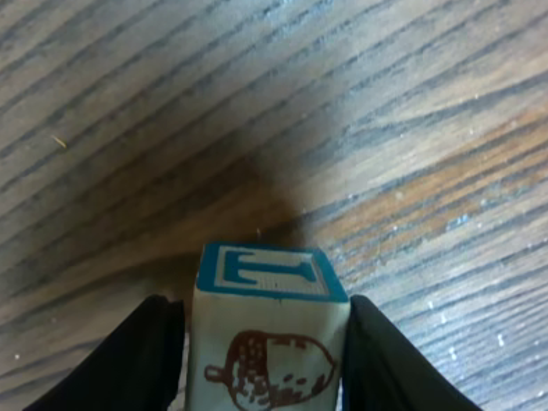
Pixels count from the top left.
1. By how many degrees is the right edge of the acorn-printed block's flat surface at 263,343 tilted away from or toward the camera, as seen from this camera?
away from the camera by 4 degrees
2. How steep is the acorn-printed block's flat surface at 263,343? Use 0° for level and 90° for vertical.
7 degrees
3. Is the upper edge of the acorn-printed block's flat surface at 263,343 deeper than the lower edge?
no
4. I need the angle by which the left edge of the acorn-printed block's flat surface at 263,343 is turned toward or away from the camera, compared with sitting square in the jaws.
toward the camera by 2 degrees
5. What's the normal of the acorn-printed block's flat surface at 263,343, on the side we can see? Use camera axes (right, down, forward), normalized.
(0.09, 0.12, -0.99)
